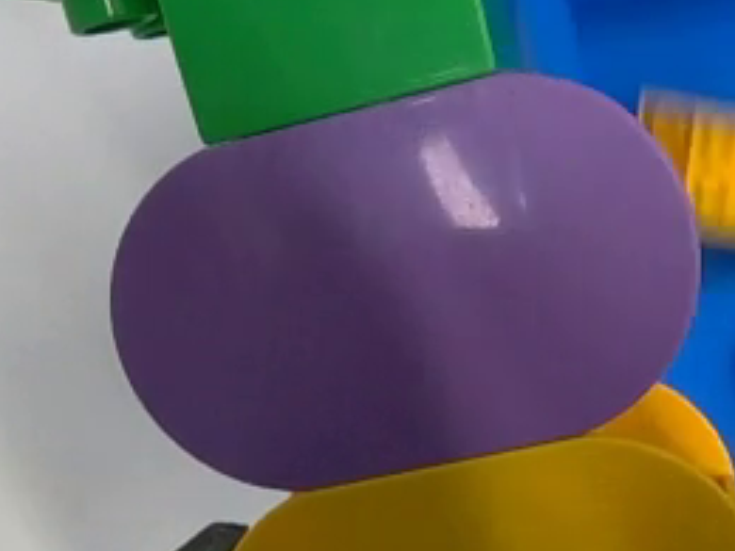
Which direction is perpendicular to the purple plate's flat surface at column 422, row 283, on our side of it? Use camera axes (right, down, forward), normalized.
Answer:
(-0.19, 0.14, -0.97)
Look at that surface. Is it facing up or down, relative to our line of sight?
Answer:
Down.
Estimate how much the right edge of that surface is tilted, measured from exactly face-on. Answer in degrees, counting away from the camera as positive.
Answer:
-9
